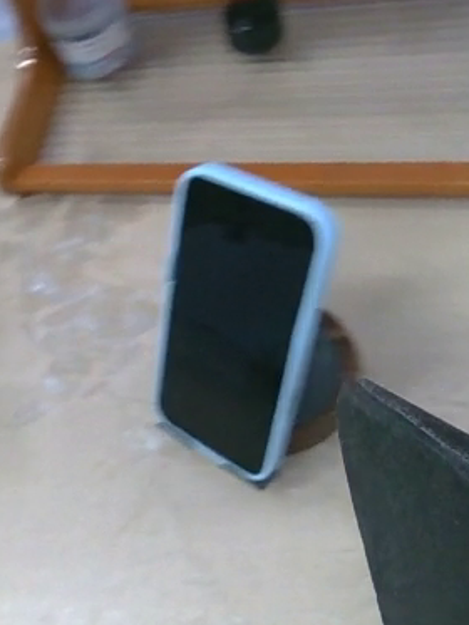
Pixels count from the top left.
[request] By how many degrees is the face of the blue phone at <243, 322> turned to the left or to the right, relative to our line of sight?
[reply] 38° to the left
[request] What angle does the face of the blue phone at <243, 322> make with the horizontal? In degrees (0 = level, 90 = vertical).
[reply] 55°
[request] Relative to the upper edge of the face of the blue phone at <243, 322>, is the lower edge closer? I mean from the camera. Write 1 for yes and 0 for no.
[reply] 0
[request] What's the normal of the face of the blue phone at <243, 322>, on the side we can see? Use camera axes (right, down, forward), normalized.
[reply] (-0.57, 0.37, -0.73)
